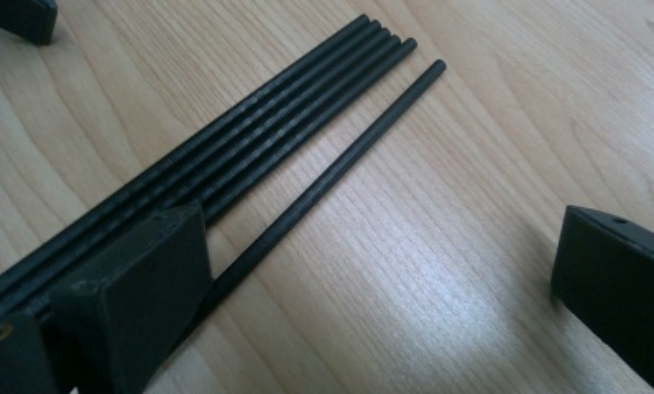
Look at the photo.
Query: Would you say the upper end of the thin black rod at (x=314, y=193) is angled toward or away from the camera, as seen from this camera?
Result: Away
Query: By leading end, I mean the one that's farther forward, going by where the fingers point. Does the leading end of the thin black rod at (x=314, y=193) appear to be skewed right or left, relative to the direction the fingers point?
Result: Right
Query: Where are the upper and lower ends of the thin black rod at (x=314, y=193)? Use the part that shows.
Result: (x=443, y=62) and (x=177, y=333)
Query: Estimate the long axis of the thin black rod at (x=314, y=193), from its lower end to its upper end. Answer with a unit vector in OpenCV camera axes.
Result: (0.68, -0.70, 0.22)
